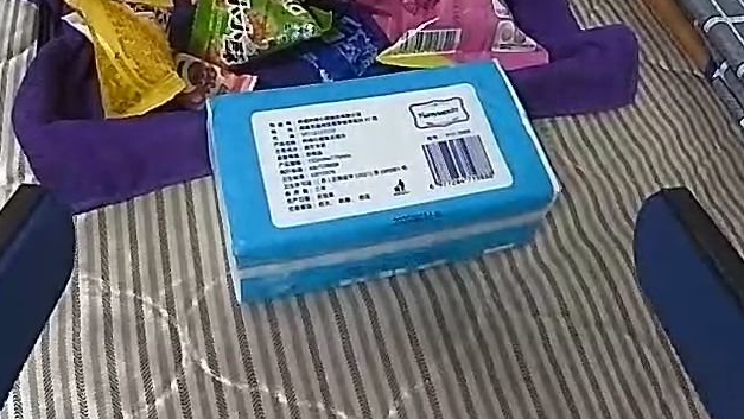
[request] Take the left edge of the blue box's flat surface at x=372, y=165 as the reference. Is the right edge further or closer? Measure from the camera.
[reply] Further
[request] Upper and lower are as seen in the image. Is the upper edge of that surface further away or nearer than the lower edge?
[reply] Further away
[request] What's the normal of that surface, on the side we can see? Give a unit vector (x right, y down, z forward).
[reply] x=0.12, y=-0.49, z=-0.86
